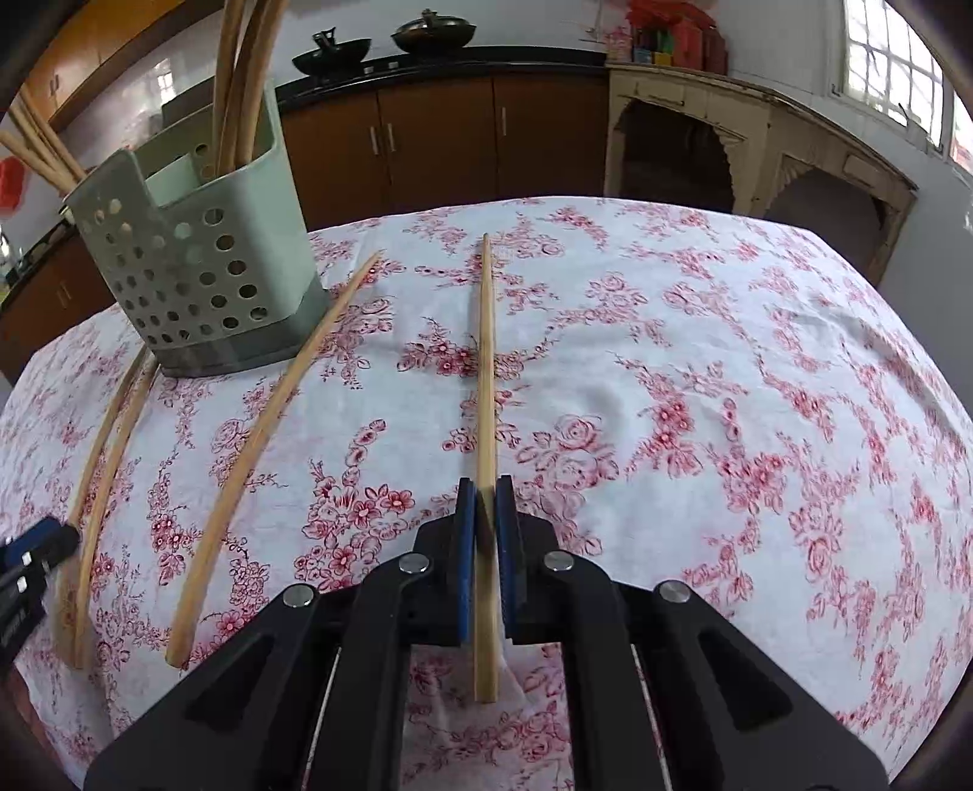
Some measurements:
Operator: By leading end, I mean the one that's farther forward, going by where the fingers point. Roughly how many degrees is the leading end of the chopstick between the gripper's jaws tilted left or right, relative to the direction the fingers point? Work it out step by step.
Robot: Ends: upper <486, 234>; lower <486, 702>
Axis, lower to upper (right, down, forward): (0.00, -0.76, 0.65)
Fingers: (0.00, -0.26, 0.97)
Result: 0°
